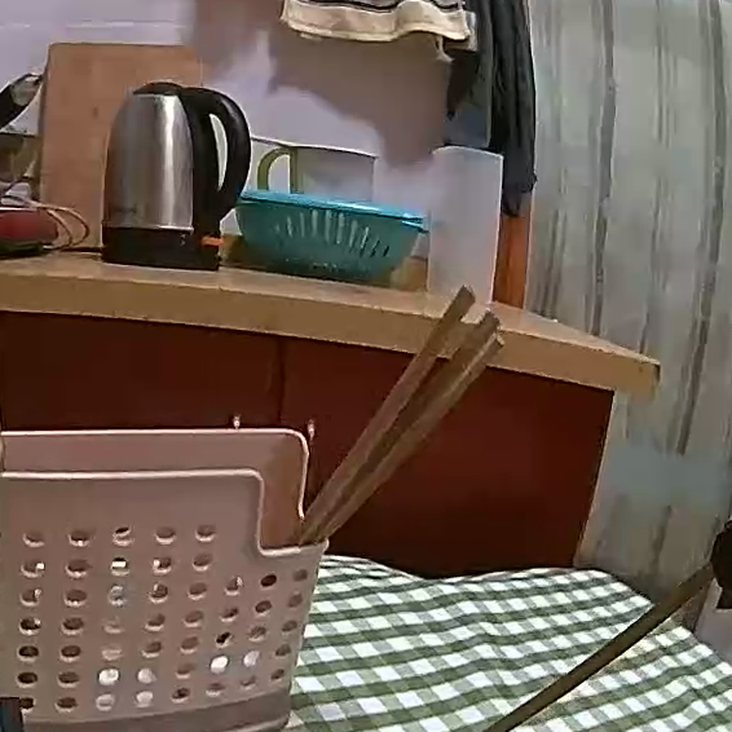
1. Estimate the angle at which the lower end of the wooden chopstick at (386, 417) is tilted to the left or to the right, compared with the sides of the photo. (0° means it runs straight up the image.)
35 degrees left
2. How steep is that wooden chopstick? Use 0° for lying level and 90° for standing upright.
64 degrees
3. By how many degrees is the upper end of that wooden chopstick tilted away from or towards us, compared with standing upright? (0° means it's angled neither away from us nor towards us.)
5 degrees towards
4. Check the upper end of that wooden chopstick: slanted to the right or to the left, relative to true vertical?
right
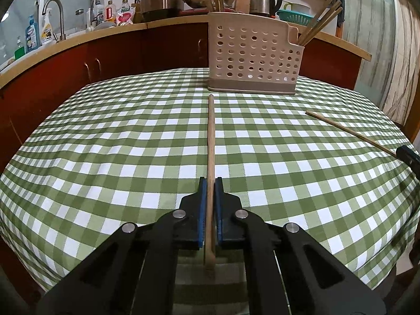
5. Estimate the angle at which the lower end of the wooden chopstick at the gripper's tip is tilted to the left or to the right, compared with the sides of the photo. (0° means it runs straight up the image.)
1 degree left
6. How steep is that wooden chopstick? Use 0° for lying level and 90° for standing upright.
0 degrees
